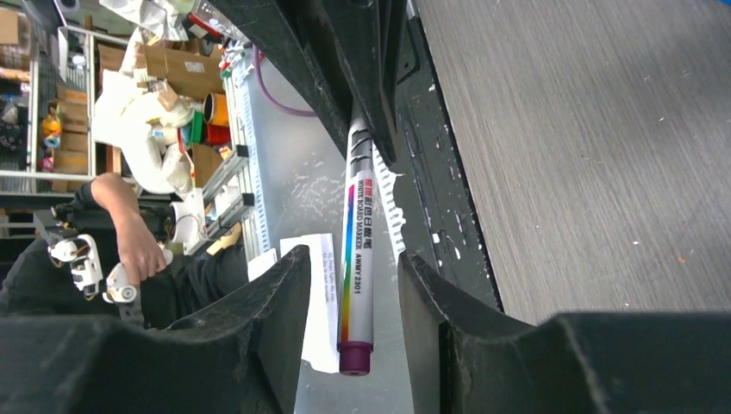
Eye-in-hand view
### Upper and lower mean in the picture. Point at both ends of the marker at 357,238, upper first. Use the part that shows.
360,107 and 353,375

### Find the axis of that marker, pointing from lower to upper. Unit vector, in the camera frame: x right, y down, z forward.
x=0.01, y=-0.87, z=0.49

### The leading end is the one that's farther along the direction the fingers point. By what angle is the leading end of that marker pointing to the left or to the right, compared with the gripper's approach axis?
To the right by 1 degree.

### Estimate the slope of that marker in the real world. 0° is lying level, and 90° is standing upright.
18 degrees.

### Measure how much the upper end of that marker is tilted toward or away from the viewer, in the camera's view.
Away from the viewer by 28 degrees.

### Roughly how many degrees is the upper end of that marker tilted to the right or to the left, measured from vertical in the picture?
To the right by 2 degrees.

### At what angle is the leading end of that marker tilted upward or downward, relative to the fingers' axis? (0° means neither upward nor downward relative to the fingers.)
Upward by 11 degrees.

